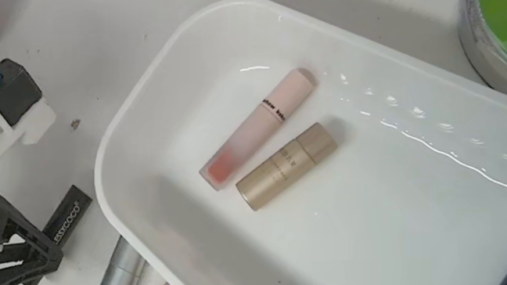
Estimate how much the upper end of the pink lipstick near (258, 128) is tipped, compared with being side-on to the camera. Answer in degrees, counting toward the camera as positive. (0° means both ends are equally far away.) -4
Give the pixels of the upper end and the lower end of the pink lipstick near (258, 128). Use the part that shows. (310, 71) and (209, 182)
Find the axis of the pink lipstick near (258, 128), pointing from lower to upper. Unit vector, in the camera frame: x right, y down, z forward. (0.67, -0.74, 0.04)
